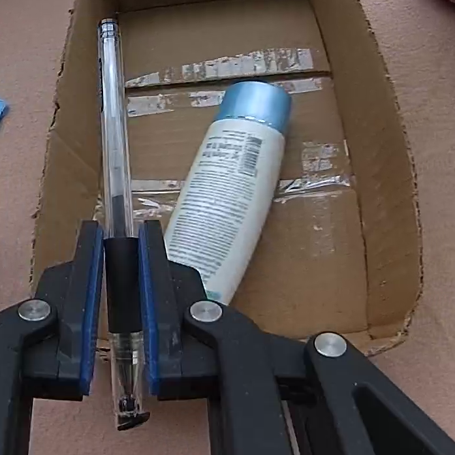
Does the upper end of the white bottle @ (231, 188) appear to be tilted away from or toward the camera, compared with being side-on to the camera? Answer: Away.
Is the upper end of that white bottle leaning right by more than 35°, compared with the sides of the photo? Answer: No.
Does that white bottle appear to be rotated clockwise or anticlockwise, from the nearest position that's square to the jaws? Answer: Clockwise.
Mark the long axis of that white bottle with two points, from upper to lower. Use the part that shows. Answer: (263, 82) and (192, 292)
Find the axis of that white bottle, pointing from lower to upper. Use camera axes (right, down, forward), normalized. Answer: x=0.31, y=-0.91, z=0.27
